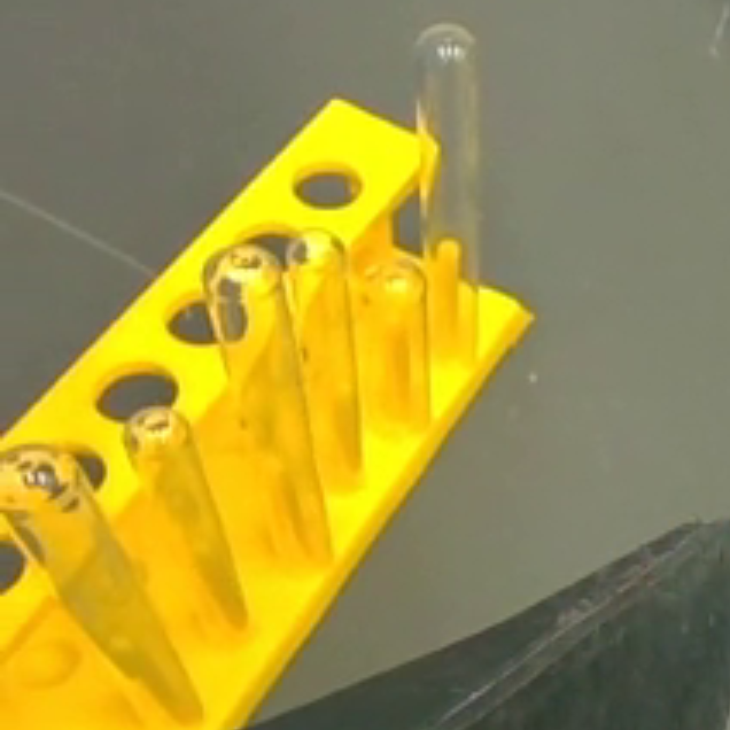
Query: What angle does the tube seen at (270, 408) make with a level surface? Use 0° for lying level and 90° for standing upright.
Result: 76°.
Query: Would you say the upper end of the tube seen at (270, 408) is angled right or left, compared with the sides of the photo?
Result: Left.
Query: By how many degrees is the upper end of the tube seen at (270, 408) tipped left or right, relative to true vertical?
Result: 3° right.
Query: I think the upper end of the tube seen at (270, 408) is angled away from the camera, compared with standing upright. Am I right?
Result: Yep.
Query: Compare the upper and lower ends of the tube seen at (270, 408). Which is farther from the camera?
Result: Lower.
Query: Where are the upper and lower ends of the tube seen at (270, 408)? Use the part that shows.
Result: (239, 246) and (301, 568)
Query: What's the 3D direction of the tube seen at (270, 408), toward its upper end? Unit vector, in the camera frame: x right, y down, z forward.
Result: [-0.07, -0.71, -0.70]
